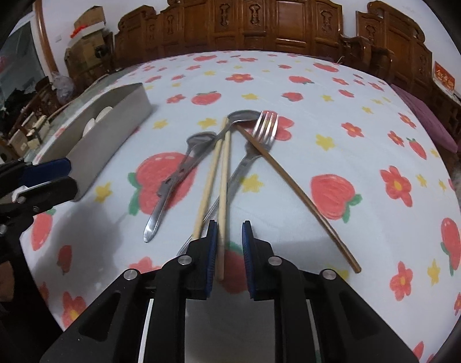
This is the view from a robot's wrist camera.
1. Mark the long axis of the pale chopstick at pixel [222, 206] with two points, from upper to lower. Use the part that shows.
[226, 131] and [219, 280]
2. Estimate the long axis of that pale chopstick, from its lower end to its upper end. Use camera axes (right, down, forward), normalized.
x=0.02, y=-0.80, z=0.60
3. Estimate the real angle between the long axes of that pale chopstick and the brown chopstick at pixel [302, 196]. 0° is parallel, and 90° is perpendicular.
29 degrees
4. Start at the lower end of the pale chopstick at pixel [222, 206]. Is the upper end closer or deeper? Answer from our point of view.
deeper
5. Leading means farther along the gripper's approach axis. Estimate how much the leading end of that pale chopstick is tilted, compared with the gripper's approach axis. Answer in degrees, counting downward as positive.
-39
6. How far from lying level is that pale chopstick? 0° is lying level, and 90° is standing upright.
0 degrees
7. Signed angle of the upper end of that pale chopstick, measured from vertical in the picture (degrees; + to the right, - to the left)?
3
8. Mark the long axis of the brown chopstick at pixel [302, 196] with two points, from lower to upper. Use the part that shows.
[359, 272] and [237, 125]
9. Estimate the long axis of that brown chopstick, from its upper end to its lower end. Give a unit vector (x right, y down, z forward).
x=0.47, y=0.70, z=-0.54
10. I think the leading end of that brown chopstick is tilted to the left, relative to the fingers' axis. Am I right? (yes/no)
yes
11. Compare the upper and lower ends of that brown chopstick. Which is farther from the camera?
upper
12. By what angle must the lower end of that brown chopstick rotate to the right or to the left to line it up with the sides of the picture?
turn it 40 degrees left
